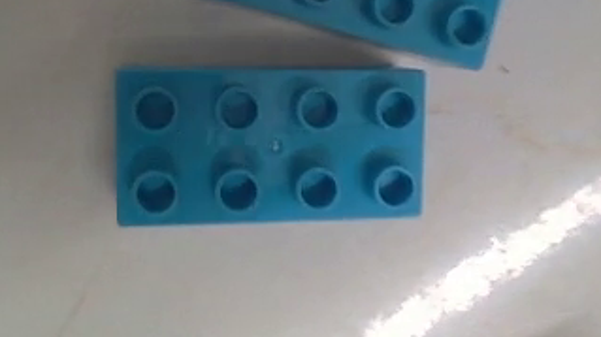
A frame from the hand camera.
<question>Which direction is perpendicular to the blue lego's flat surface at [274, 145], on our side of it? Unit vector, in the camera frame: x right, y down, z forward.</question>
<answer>(0.20, 0.17, -0.97)</answer>
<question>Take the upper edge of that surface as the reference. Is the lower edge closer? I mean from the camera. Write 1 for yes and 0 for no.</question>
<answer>0</answer>
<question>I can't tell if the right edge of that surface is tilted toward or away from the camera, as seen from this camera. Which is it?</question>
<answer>Away.</answer>
